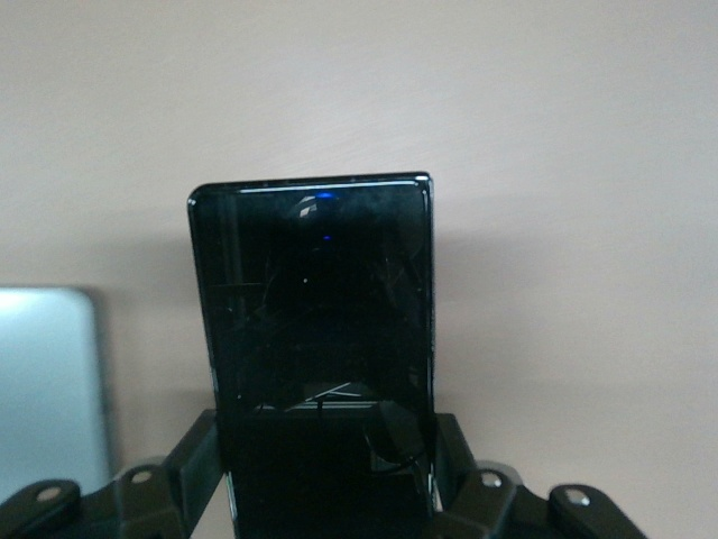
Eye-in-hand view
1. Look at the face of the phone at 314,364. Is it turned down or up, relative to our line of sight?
down
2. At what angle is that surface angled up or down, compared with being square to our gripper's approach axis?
down by 4°
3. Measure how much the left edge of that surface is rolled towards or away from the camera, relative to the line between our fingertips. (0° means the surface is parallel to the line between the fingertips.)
0°
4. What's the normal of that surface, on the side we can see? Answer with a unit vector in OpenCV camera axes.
x=0.00, y=0.19, z=-0.98
